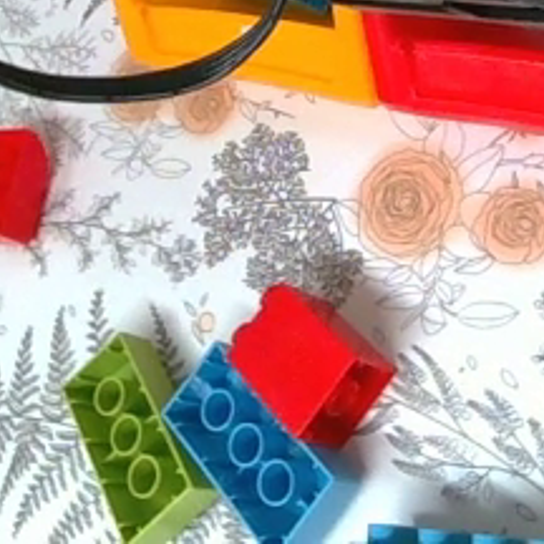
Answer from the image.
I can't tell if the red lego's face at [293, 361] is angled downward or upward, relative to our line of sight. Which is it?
up
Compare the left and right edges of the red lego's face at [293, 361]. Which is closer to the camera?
right
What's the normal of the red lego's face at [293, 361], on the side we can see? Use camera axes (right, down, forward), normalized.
[-0.51, -0.22, -0.83]
